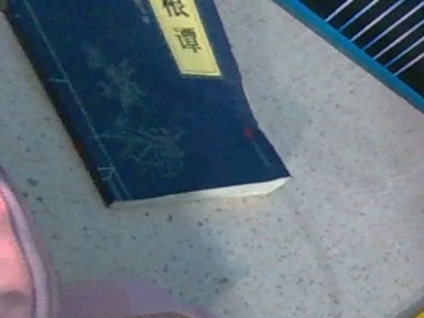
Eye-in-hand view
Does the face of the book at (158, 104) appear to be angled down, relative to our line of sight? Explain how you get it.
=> Normal (right, down, forward): [0.53, -0.47, -0.70]
Result: no
